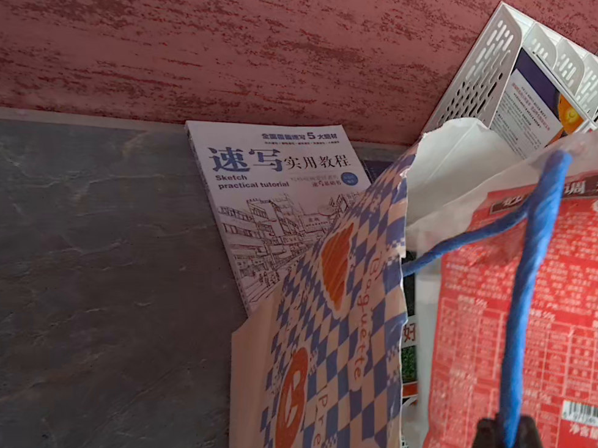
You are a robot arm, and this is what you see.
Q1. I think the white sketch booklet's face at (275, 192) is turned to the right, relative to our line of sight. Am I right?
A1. Yes

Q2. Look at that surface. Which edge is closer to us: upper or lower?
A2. The lower edge

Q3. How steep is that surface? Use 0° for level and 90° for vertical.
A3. 2 degrees

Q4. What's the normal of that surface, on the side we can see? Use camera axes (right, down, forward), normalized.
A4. (0.25, -0.61, -0.75)

